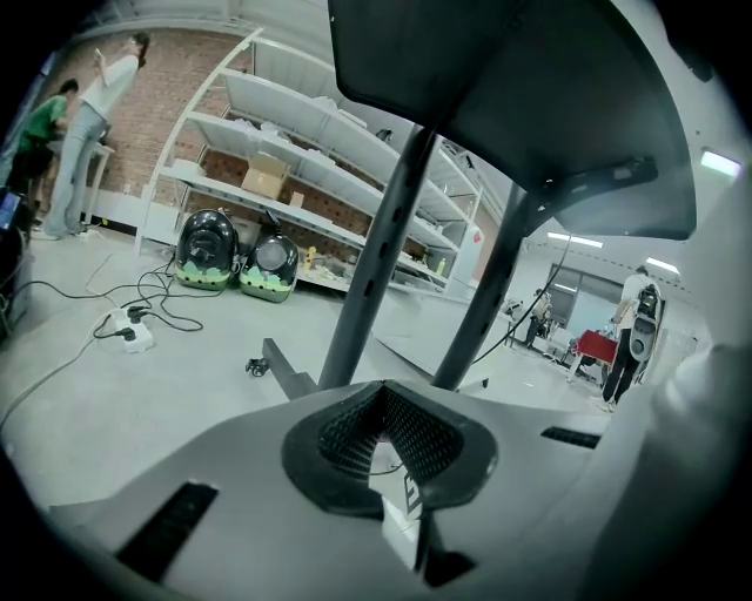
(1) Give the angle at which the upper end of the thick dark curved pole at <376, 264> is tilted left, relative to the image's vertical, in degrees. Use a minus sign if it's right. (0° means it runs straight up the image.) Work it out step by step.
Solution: Ends: upper <427, 129>; lower <331, 393>
Result: -20
